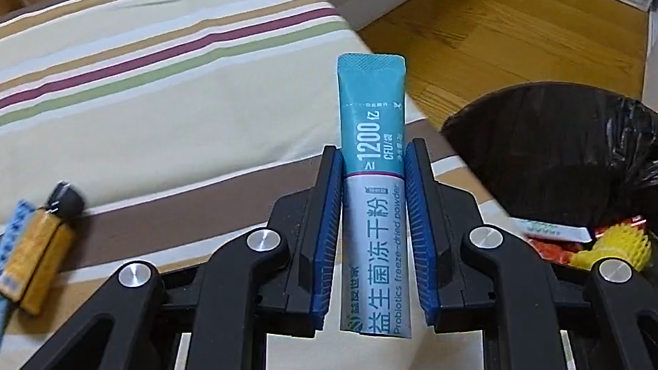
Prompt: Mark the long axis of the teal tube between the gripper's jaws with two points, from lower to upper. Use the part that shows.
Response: (x=376, y=338) and (x=372, y=53)

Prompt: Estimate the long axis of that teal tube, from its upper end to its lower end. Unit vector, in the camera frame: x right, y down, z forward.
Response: x=-0.05, y=0.92, z=-0.39

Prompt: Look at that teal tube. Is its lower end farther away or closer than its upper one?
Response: Closer.

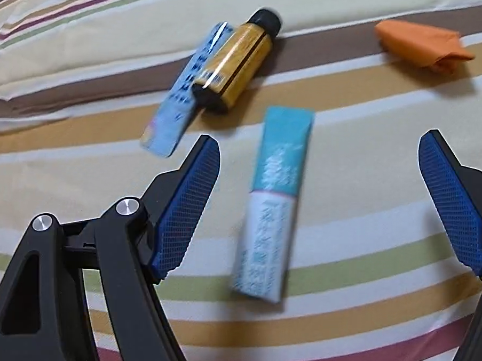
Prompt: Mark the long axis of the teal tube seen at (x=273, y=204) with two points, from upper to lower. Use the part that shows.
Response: (x=291, y=106) and (x=257, y=301)

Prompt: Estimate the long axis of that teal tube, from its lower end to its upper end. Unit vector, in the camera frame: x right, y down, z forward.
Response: x=0.23, y=-0.88, z=0.41

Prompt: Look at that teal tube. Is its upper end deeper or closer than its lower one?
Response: Deeper.

